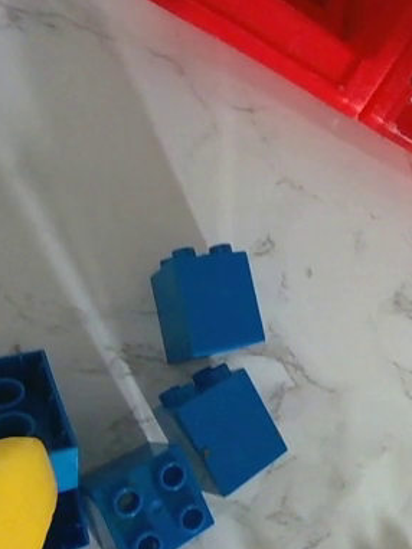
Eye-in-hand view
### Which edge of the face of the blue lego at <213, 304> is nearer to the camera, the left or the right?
the left edge

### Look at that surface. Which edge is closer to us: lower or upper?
the lower edge

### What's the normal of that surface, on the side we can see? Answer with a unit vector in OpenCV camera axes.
x=0.35, y=-0.23, z=-0.91

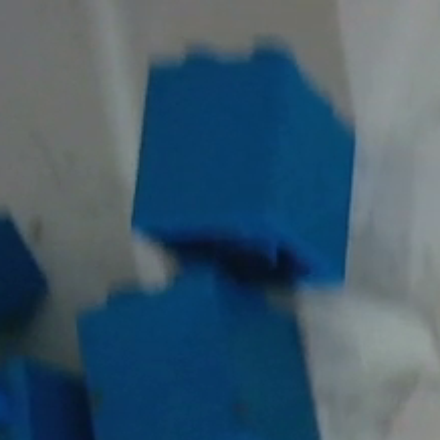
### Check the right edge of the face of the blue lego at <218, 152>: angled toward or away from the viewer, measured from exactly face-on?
toward the viewer

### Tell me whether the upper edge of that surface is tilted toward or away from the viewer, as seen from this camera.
away from the viewer

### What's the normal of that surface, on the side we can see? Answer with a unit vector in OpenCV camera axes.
x=-0.54, y=-0.41, z=-0.74

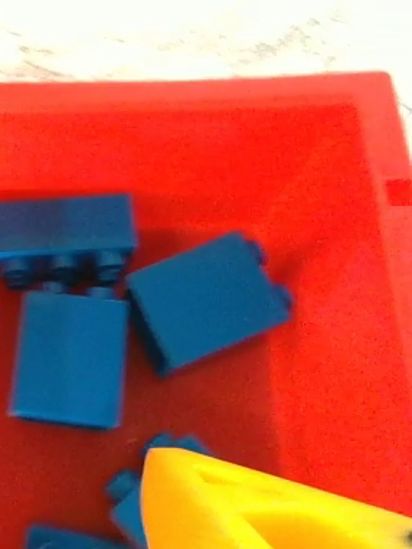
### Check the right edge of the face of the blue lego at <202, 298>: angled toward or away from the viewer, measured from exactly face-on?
away from the viewer

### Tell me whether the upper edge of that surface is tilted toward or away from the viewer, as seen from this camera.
away from the viewer

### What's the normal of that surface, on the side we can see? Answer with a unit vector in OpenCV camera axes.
x=0.21, y=-0.31, z=-0.93

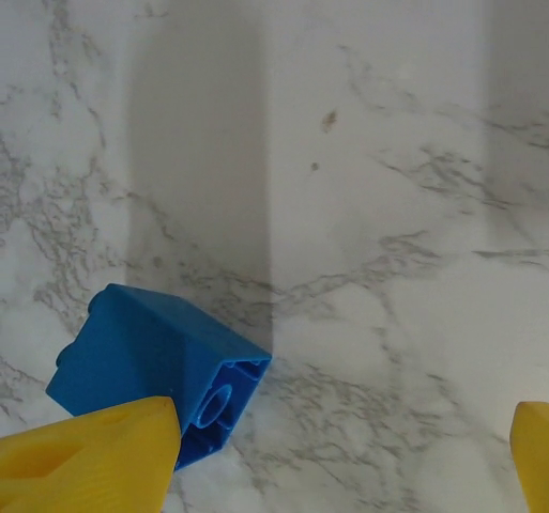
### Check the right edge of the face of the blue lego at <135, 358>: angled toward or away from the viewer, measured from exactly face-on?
toward the viewer

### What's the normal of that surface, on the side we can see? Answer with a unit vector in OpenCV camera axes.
x=-0.37, y=-0.20, z=-0.91

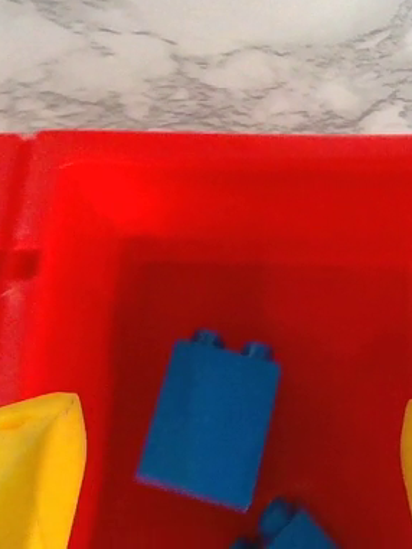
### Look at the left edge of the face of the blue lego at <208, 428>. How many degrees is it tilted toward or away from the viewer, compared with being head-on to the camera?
away from the viewer by 6 degrees

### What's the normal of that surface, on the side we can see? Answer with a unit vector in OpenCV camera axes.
x=-0.10, y=-0.29, z=-0.95

